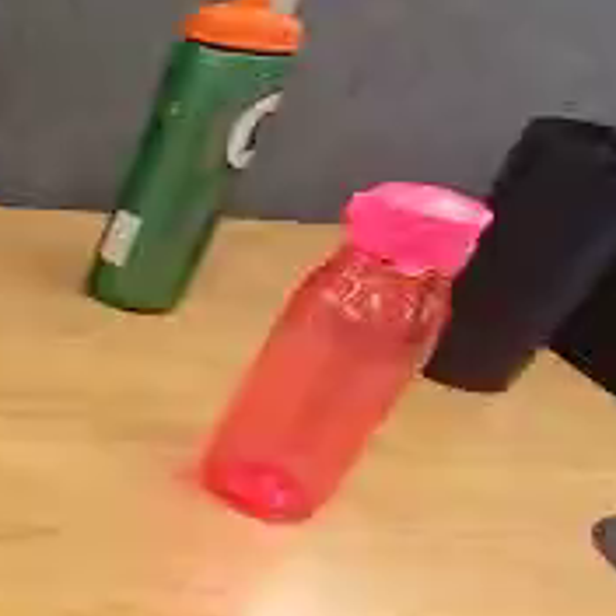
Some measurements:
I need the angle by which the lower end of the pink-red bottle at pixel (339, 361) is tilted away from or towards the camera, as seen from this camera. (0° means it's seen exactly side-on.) Away by 22°
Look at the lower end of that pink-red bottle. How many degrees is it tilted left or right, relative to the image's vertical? Left by 31°
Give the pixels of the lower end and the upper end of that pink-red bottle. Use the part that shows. (248, 511) and (441, 188)
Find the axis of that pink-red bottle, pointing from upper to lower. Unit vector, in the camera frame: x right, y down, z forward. [-0.35, 0.88, 0.32]
